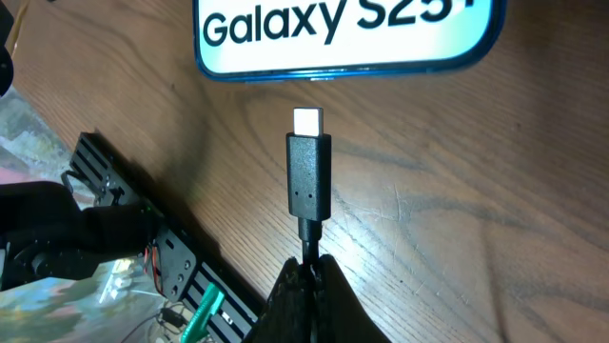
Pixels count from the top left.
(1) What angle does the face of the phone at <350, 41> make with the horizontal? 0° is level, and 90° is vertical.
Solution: 12 deg.
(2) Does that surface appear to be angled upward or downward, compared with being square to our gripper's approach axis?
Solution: Up.
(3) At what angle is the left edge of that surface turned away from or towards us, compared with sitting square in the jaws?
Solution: 25 deg away.
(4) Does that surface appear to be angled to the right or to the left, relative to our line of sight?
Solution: Left.
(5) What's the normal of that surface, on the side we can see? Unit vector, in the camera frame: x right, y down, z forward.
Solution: x=-0.42, y=0.16, z=-0.90
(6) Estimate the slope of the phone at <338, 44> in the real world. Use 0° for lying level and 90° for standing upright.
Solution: 3 deg.
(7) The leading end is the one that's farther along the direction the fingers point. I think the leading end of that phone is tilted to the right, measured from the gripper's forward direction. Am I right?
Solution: No.
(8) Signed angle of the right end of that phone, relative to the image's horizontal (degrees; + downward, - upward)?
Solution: -3
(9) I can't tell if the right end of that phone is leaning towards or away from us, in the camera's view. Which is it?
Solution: Towards.
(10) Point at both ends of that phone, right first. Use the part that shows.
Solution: <500, 36> and <194, 52>
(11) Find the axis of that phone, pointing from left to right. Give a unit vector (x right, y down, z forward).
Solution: x=0.91, y=0.12, z=-0.40
